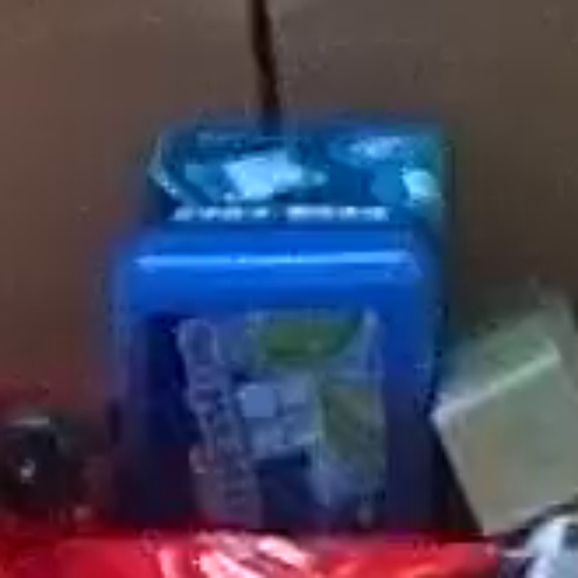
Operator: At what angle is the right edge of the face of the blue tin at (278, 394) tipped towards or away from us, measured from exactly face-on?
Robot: 4 degrees towards us
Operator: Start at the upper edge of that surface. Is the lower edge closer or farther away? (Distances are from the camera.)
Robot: farther away
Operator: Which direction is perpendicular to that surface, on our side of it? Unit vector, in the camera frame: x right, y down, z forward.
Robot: [-0.07, 0.37, -0.93]
